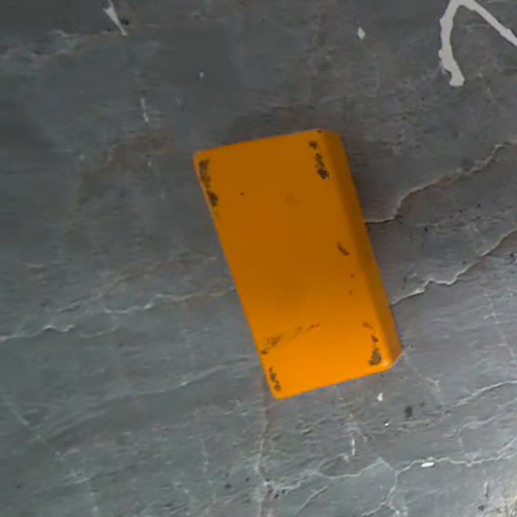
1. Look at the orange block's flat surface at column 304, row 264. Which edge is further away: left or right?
The left edge
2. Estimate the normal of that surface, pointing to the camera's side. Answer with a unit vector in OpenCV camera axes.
x=-0.39, y=0.11, z=-0.91
